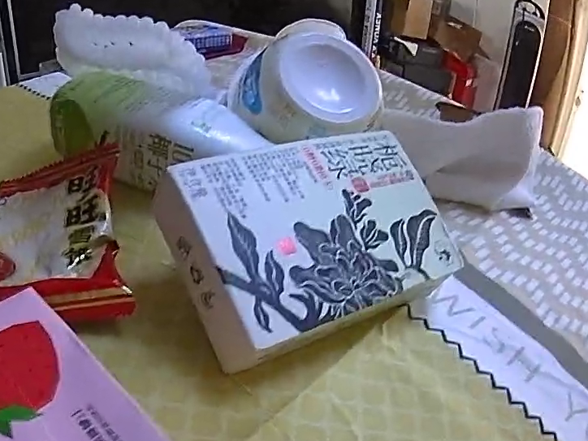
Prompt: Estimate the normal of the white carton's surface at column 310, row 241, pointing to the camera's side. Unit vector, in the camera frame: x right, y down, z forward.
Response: [0.43, -0.47, -0.77]

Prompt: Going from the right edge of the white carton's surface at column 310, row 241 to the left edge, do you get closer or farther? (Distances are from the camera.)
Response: closer

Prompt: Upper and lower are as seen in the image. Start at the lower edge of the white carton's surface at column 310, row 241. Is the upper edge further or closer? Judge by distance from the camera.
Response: further

